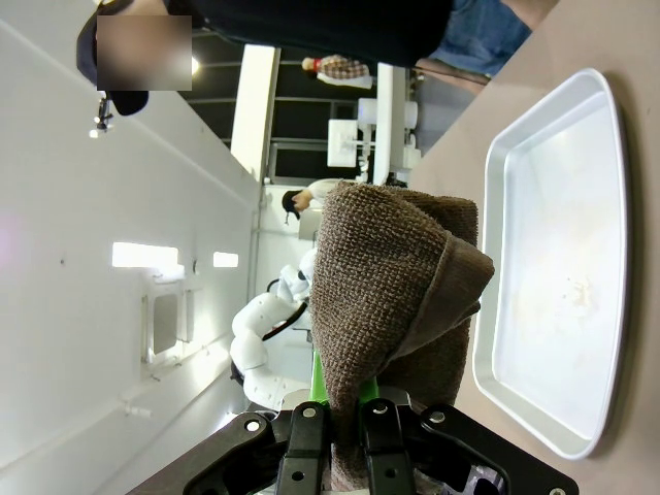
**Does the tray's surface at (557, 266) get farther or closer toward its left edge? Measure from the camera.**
farther

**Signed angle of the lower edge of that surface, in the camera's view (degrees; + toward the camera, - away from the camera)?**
5

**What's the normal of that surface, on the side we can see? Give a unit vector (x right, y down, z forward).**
(-1.00, -0.06, 0.01)

